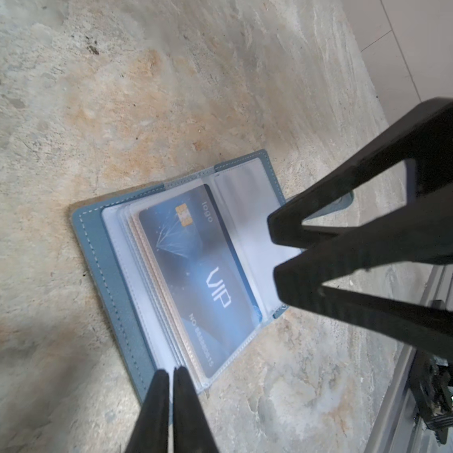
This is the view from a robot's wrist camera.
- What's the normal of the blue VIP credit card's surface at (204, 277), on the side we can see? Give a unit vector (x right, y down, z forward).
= x=0.70, y=-0.22, z=-0.68
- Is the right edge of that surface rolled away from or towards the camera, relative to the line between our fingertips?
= away
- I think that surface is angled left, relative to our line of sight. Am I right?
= no
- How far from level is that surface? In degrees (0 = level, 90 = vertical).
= 2 degrees
